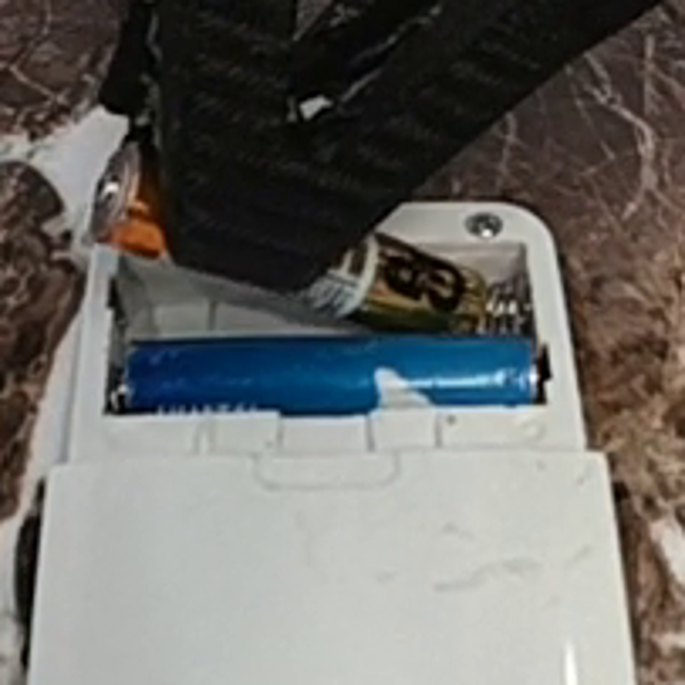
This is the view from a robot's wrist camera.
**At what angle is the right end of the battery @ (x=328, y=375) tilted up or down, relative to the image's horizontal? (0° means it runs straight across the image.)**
Up by 2 deg

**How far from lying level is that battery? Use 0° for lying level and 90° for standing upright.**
1 deg

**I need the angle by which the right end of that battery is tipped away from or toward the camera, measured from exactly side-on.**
Toward by 2 deg

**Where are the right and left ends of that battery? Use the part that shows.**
(x=538, y=371) and (x=118, y=382)

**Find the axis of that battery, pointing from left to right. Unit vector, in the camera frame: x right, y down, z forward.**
(1.00, -0.03, -0.02)

